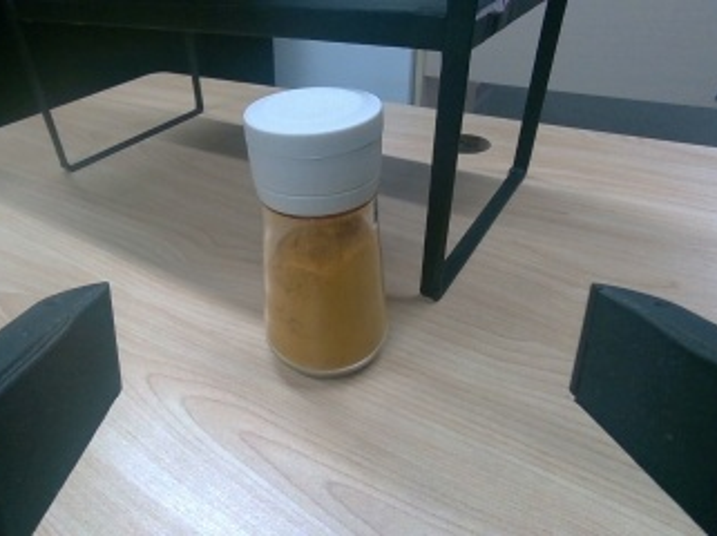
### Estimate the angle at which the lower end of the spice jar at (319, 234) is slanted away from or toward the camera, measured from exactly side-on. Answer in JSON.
{"direction": "away", "degrees": 36}

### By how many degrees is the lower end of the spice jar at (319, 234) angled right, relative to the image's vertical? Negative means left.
4

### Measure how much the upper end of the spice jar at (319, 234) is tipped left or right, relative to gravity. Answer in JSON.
{"direction": "left", "degrees": 1}

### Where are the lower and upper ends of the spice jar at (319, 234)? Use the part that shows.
(328, 374) and (309, 89)

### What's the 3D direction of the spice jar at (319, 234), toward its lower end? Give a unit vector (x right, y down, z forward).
[0.01, 0.80, 0.60]

